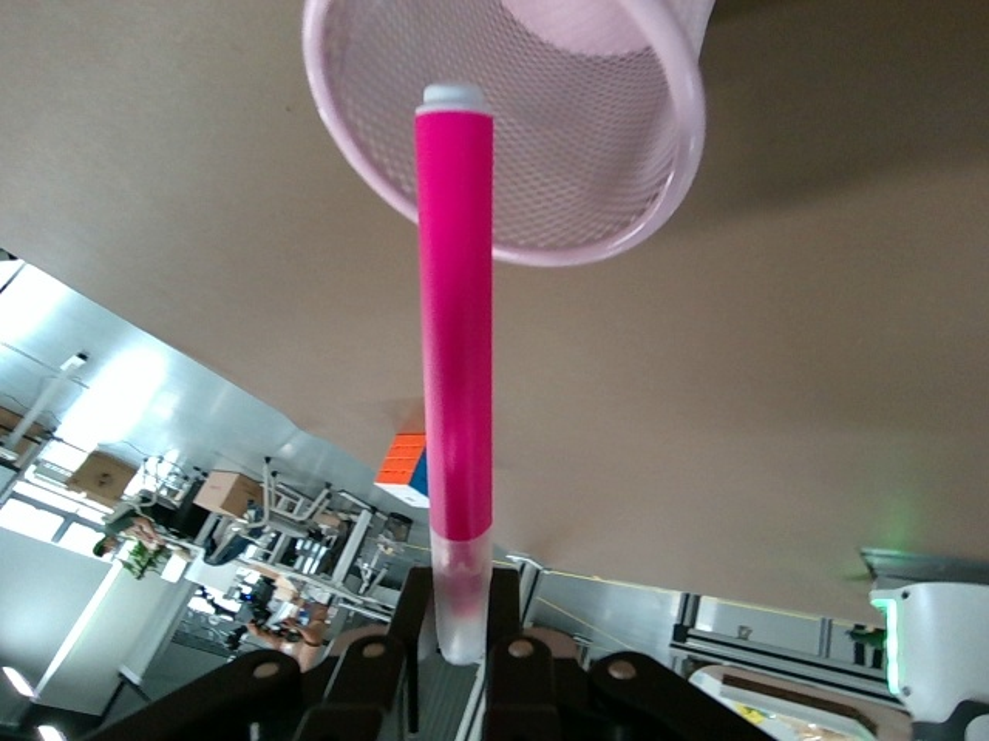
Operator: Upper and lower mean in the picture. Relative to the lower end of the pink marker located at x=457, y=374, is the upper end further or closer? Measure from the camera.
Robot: closer
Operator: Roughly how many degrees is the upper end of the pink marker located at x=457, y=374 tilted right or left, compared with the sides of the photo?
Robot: 1 degree left
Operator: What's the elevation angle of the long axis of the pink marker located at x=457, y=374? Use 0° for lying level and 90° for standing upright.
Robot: 35 degrees
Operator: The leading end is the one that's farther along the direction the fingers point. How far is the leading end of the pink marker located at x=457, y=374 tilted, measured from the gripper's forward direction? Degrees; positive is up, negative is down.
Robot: -69
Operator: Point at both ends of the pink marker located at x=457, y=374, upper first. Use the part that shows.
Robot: x=451, y=84 and x=464, y=663
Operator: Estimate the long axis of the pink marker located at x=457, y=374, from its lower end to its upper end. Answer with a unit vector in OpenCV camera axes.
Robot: (0.01, -0.90, -0.43)
